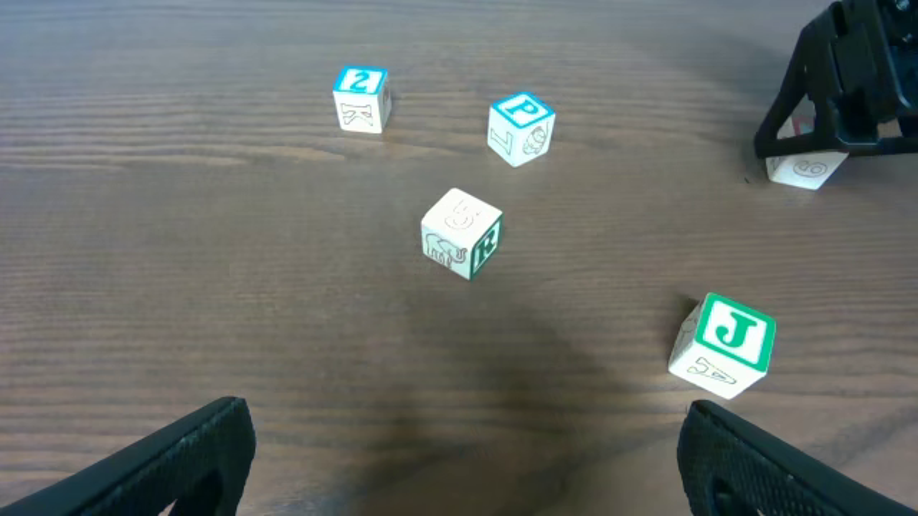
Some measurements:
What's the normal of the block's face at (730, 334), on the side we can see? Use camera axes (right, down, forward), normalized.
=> [0.00, -0.57, -0.82]
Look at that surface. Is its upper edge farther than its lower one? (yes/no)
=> Yes
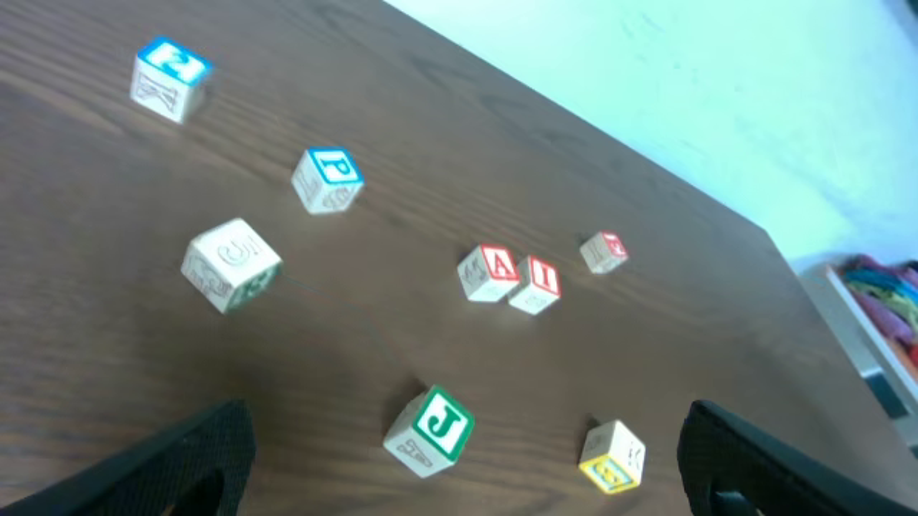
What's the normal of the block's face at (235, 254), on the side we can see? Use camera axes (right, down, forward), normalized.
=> [0.58, -0.52, -0.63]
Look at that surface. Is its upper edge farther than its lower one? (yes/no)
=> Yes
